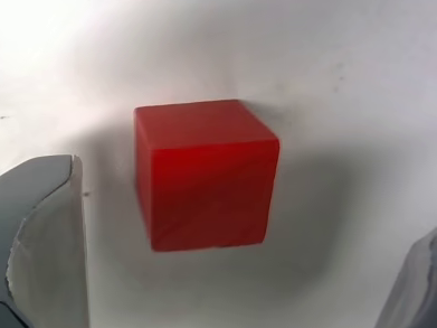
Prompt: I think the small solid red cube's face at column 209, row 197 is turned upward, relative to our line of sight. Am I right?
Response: No

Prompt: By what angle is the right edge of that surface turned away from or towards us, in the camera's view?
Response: 18 degrees away

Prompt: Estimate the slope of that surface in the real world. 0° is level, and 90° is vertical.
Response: 2 degrees

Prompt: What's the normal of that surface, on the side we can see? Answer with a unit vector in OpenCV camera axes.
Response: (0.29, 0.41, -0.86)

